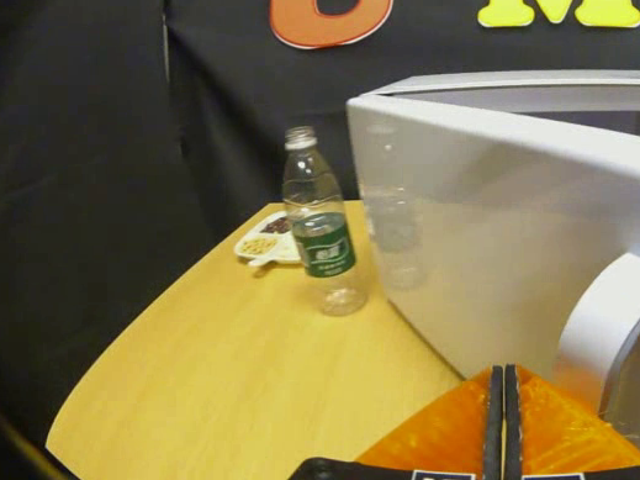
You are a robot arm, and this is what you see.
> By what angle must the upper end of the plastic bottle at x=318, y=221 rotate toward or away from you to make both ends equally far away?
turn it away from me by 14 deg
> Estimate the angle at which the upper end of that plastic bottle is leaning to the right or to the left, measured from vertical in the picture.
left by 14 deg
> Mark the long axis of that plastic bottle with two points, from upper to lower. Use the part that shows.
x=299, y=126 and x=347, y=313
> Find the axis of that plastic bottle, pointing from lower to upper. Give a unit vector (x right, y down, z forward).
[-0.23, -0.93, -0.28]
